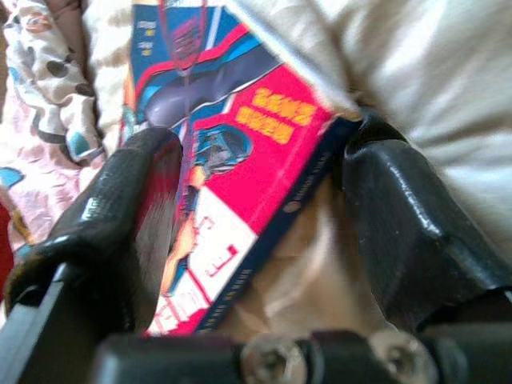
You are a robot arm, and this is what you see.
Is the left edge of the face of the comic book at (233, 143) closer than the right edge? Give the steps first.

Normal (right, down, forward): x=-0.77, y=-0.01, z=-0.64
Result: no

